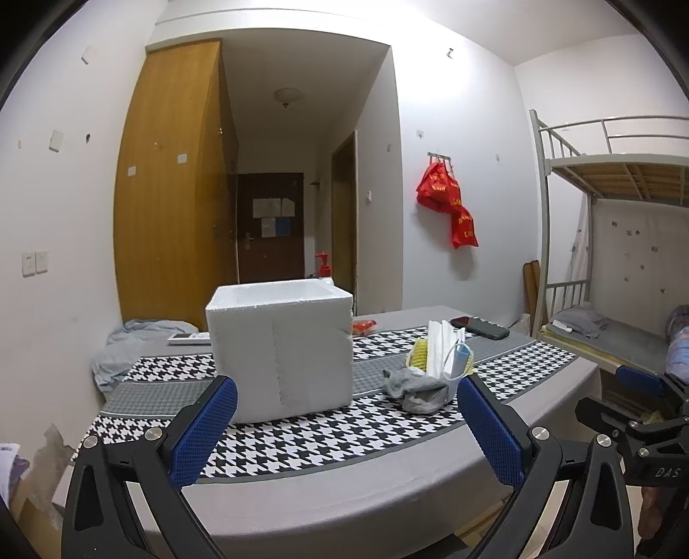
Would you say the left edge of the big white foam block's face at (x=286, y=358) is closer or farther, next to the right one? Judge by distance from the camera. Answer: closer
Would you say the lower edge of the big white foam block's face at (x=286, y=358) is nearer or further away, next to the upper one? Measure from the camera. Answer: further away
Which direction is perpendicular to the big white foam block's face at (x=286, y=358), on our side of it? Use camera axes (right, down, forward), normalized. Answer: x=0.39, y=0.12, z=-0.91
